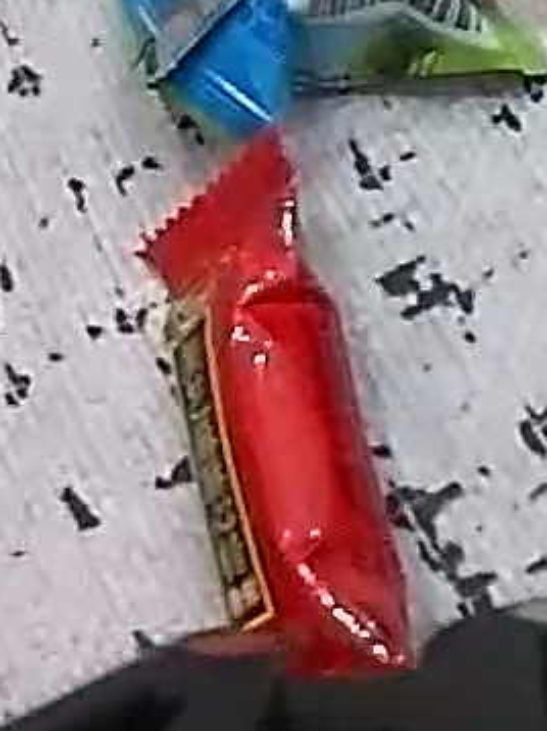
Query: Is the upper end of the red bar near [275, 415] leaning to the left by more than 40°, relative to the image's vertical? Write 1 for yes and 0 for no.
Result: 0
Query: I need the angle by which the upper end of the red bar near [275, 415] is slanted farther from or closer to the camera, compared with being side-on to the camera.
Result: 22° farther
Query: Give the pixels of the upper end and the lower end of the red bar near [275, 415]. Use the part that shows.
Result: [207, 148] and [358, 678]
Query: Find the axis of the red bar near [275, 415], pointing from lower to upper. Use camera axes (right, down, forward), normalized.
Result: (-0.25, -0.89, 0.39)
